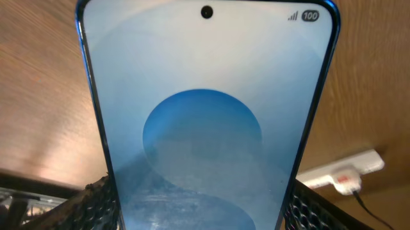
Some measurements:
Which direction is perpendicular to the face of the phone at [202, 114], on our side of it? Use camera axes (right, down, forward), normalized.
(-0.03, 0.42, -0.91)
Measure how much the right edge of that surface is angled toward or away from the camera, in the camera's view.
Toward the camera by 3 degrees
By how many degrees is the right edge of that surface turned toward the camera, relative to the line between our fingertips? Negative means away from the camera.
2
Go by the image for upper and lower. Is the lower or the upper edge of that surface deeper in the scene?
The lower edge
